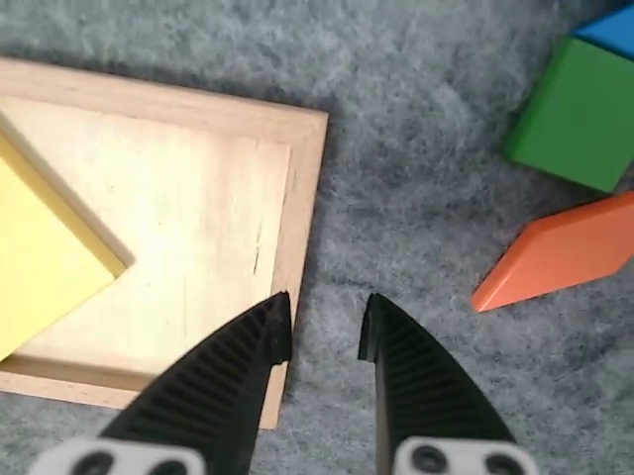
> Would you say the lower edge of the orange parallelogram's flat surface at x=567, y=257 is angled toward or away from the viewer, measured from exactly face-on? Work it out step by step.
Normal (right, down, forward): [0.02, 0.46, -0.89]
Result: Away from the viewer
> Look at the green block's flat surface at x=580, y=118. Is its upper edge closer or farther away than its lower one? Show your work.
Normal (right, down, forward): [-0.01, 0.39, -0.92]
Result: Closer
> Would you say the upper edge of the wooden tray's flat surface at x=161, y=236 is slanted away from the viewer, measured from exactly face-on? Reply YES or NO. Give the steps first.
Normal (right, down, forward): [-0.03, 0.37, -0.93]
Result: NO
